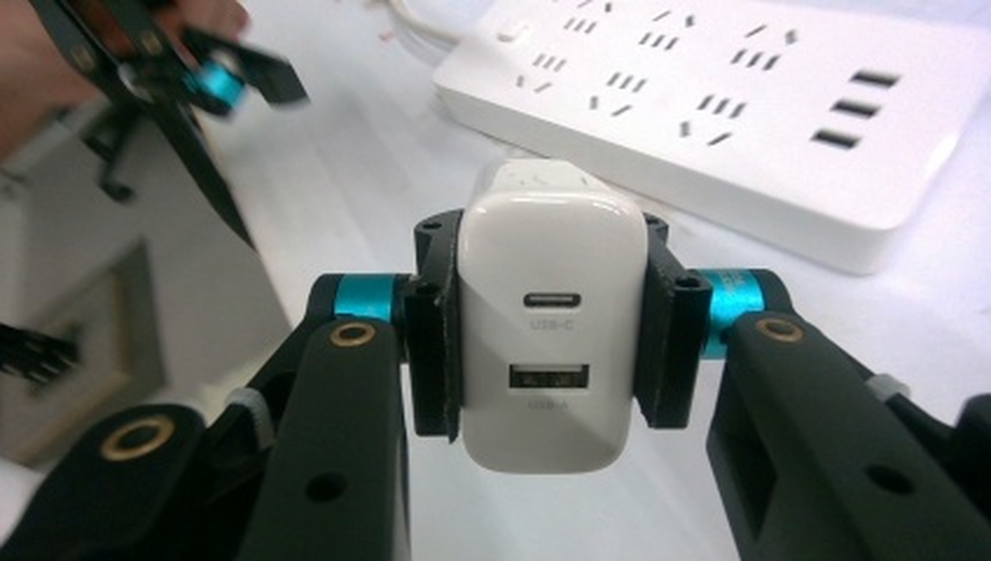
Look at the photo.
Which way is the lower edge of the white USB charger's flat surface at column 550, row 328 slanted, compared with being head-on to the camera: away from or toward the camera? away
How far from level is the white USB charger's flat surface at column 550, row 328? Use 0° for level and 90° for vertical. 48 degrees
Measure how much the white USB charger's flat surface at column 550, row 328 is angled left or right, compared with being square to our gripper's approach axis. left by 1 degree
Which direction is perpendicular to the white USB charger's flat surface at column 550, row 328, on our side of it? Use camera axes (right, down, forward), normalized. x=-0.02, y=0.26, z=-0.97
